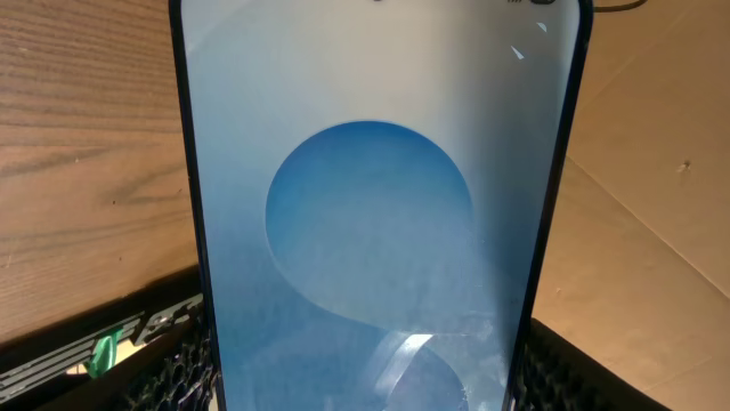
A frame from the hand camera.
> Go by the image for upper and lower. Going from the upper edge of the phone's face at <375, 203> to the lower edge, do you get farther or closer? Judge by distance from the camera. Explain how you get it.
Normal (right, down, forward): x=-0.01, y=0.31, z=-0.95
Result: Farther
